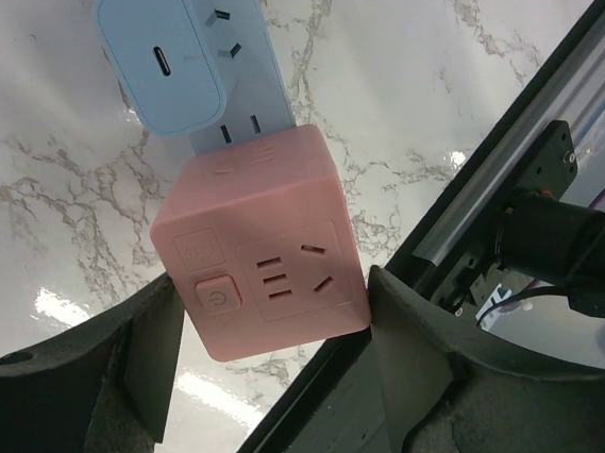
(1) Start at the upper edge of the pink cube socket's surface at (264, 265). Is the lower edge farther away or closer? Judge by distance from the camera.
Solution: Farther away
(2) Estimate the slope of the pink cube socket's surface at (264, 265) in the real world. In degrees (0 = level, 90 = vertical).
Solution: 28°
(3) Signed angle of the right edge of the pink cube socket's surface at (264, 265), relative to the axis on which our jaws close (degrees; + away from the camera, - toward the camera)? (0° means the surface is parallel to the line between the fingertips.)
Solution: 4
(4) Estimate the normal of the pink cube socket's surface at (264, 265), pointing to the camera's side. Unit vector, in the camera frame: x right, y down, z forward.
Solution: x=0.11, y=0.37, z=-0.92
